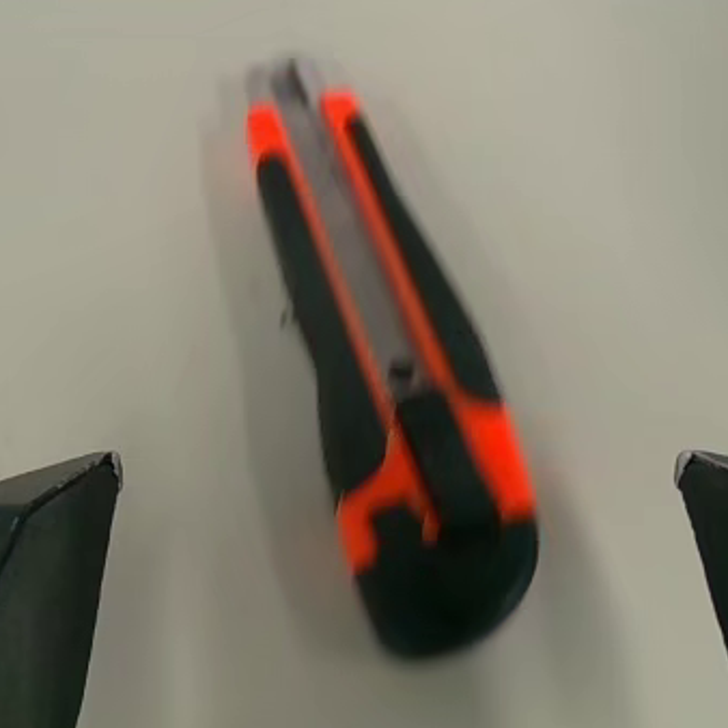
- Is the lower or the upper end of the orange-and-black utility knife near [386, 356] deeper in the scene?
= the upper end
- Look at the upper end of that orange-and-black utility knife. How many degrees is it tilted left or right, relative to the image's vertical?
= left by 20 deg
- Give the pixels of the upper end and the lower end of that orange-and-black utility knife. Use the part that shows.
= [281, 60] and [486, 639]
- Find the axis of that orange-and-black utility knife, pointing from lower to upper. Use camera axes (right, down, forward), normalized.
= (-0.28, -0.82, 0.51)
